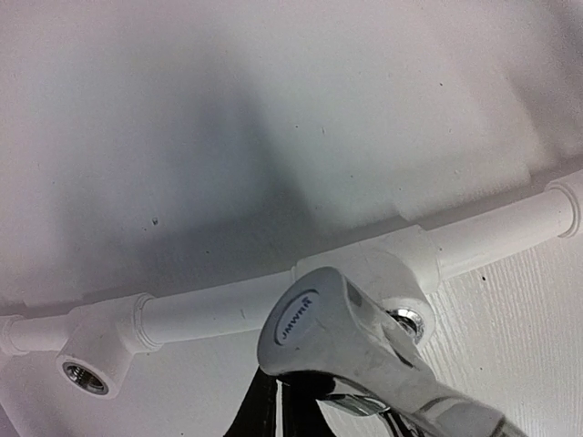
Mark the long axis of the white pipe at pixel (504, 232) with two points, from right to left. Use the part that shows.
(571, 203) and (435, 258)
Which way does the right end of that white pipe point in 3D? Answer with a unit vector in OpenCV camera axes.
[0.95, -0.29, -0.14]
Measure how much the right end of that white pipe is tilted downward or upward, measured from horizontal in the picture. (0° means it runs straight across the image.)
22° up.
